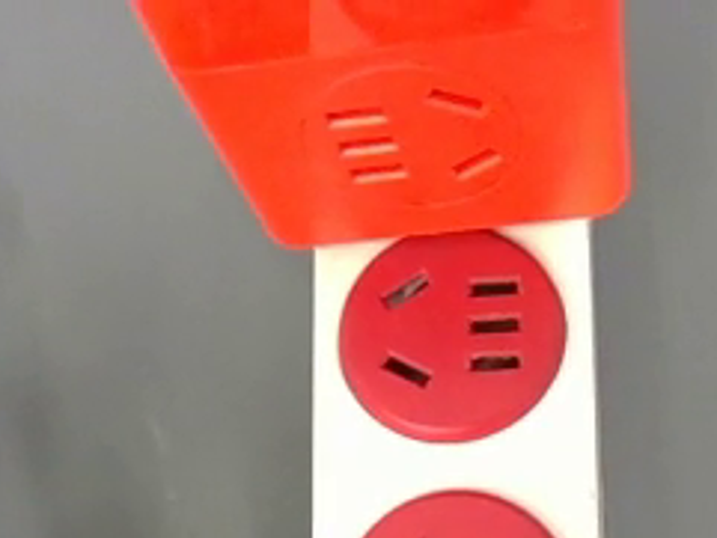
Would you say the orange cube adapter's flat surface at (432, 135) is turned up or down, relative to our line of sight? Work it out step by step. Normal (right, down, forward): x=0.01, y=0.73, z=-0.69
Result: Down.
